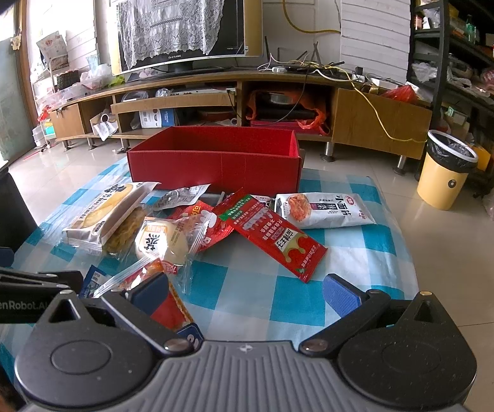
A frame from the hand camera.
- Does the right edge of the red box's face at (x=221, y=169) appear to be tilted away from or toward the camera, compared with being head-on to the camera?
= Toward the camera.
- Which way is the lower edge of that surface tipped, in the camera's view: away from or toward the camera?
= Away from the camera.
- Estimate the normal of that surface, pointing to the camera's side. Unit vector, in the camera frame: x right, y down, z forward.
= x=-0.14, y=0.52, z=-0.84
